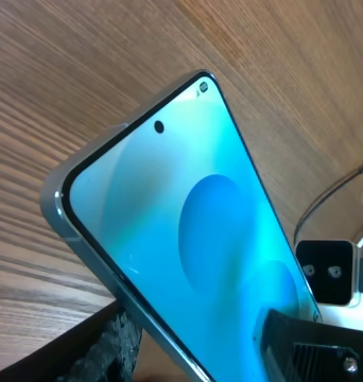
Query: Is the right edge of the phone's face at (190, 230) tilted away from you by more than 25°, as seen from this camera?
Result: Yep
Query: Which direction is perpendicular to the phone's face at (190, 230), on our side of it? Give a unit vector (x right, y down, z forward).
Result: (0.72, -0.02, -0.69)
